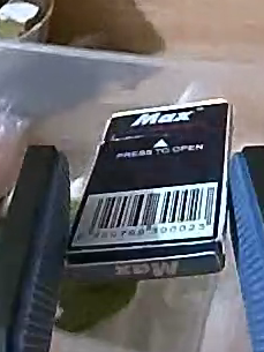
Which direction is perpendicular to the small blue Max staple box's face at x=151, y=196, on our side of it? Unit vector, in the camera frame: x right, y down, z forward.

(-0.20, -0.79, -0.58)

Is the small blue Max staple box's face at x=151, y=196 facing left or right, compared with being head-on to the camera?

Left

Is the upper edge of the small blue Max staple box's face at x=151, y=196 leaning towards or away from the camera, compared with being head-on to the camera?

Away

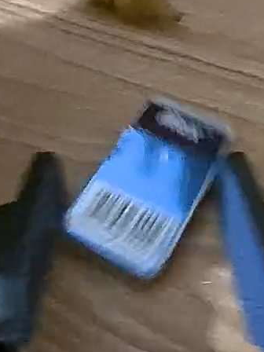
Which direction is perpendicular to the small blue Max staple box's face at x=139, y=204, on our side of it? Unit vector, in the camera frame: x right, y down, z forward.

(0.00, -0.45, -0.89)

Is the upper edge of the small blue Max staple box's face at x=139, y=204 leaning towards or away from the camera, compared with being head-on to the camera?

Away

